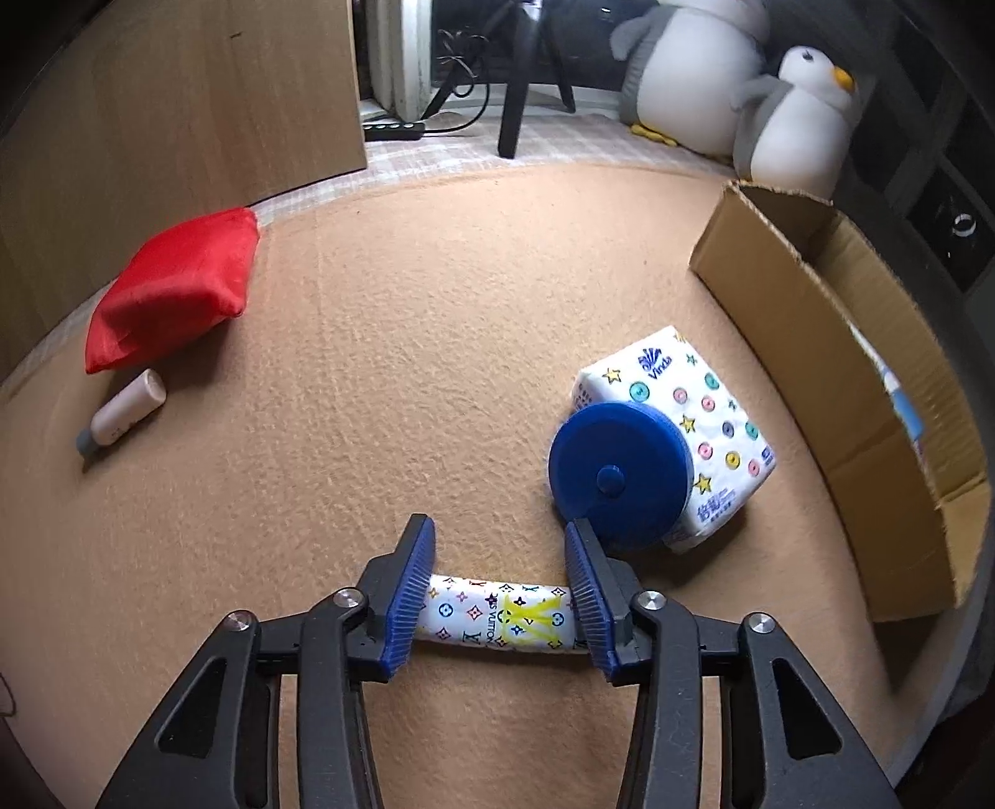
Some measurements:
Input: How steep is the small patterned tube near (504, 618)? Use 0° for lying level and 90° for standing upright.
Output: 6 degrees
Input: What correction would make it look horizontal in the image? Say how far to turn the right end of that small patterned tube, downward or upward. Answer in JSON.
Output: {"turn": "up", "degrees": 7}
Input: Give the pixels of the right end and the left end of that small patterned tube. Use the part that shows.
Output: (590, 626) and (420, 604)
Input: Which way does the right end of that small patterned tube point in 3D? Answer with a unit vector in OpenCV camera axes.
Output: x=0.99, y=0.10, z=-0.11
